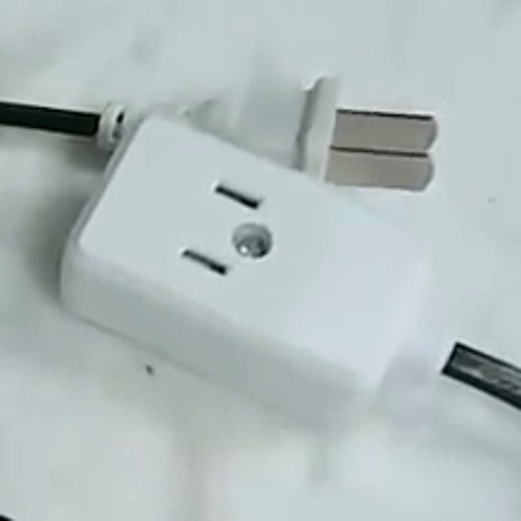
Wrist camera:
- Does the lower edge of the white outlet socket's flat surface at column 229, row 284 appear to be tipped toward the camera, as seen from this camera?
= Yes
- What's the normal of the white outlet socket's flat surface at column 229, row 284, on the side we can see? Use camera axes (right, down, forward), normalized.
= (0.25, -0.48, -0.84)
